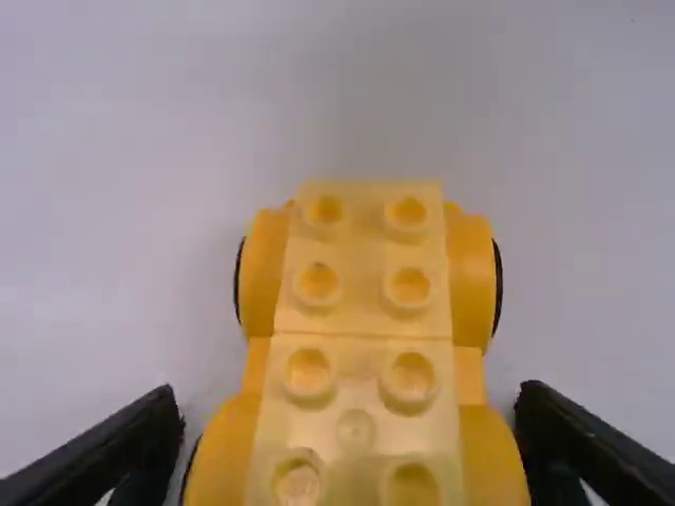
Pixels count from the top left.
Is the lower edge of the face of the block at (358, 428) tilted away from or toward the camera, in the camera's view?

Toward the camera

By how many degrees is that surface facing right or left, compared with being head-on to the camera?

1 deg left

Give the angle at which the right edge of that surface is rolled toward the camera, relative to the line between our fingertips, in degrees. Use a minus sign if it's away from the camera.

2

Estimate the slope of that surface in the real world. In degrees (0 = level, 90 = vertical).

2 deg

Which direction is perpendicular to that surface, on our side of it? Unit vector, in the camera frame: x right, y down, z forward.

x=-0.06, y=-0.57, z=-0.82

